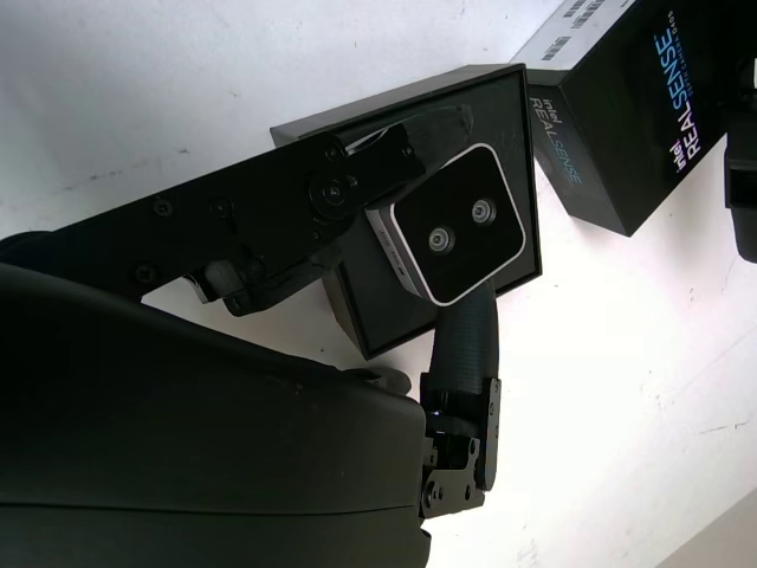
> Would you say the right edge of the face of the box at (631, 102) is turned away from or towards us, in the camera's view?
away from us
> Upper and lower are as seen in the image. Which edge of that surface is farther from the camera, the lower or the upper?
the lower edge
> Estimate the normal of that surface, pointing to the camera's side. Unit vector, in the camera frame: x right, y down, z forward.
[0.39, 0.43, -0.81]
